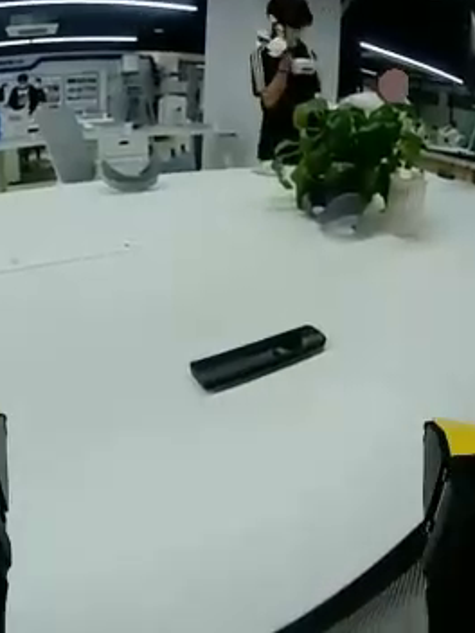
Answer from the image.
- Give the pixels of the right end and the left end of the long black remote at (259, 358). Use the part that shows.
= (323, 334) and (194, 380)
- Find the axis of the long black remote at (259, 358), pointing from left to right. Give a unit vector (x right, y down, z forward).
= [0.87, -0.24, 0.44]
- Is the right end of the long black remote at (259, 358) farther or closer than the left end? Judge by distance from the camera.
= Farther
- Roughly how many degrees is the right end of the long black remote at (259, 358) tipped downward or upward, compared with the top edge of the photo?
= Upward by 20°
